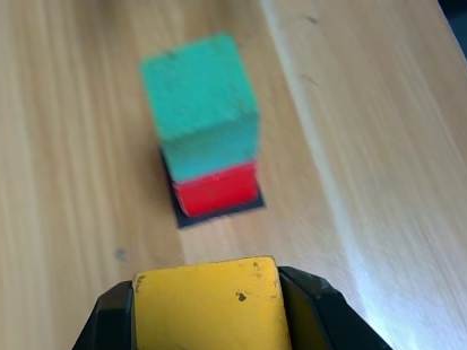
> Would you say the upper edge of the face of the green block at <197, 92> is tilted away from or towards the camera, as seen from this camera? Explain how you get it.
Normal (right, down, forward): [-0.02, -0.44, -0.90]
Result: away from the camera
